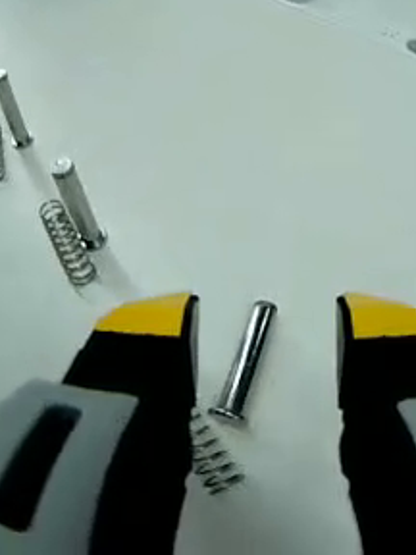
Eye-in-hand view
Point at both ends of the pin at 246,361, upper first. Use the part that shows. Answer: 267,300 and 225,420
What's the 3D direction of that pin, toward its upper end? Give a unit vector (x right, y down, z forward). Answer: x=0.36, y=-0.76, z=0.54
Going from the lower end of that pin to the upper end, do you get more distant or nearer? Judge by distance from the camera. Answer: more distant
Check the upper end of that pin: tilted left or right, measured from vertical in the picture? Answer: right
